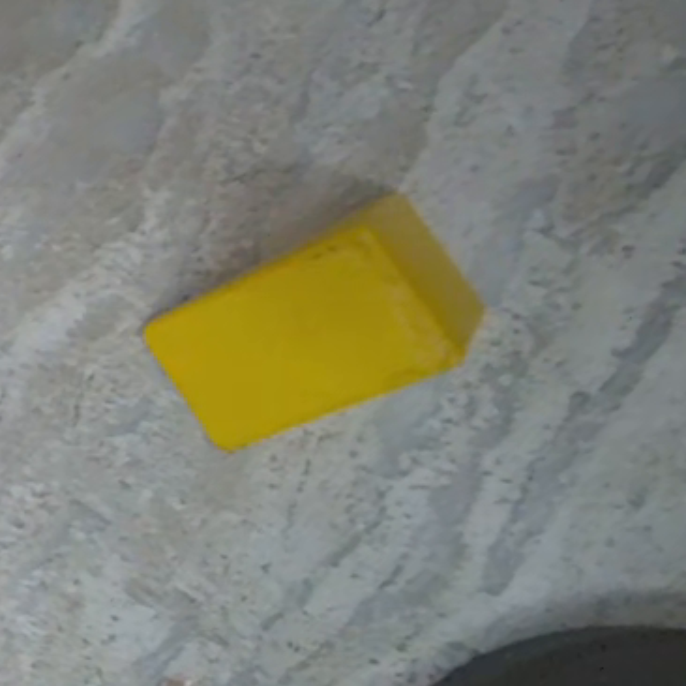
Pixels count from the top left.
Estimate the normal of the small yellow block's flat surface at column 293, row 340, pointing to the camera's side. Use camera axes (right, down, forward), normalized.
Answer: (-0.18, 0.19, -0.96)
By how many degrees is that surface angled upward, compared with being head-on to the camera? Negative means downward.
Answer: -11
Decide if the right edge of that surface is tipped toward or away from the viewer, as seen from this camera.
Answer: toward
